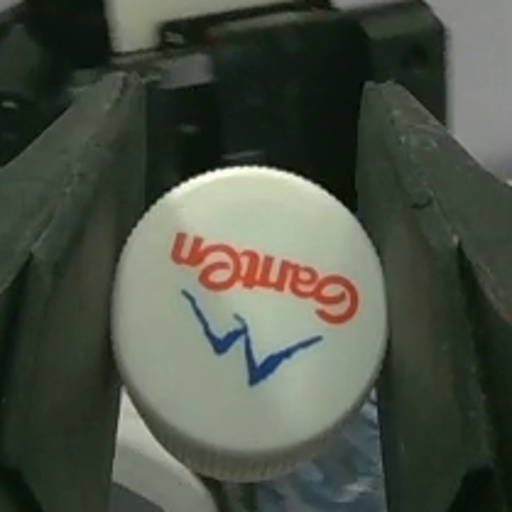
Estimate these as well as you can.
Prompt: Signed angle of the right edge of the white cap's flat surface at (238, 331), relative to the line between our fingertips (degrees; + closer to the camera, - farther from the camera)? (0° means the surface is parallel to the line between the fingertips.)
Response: 3

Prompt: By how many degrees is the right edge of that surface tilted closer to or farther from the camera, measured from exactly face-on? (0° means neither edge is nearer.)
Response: closer by 5°

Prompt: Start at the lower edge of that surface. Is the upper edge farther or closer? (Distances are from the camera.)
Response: farther

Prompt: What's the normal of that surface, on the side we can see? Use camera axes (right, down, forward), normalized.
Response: [-0.07, -0.33, -0.94]

